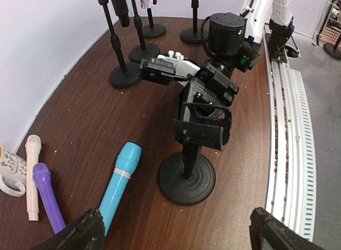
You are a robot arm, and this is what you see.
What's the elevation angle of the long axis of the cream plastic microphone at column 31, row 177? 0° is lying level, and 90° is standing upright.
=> 4°
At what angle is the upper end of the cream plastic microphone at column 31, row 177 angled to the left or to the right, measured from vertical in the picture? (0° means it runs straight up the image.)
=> 1° right
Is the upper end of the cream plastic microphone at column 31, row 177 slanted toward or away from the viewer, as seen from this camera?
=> away
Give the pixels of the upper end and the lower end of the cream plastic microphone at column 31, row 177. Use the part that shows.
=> column 34, row 135 and column 33, row 220
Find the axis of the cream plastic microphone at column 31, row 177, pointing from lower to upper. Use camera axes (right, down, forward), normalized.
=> [-0.27, -0.83, 0.49]
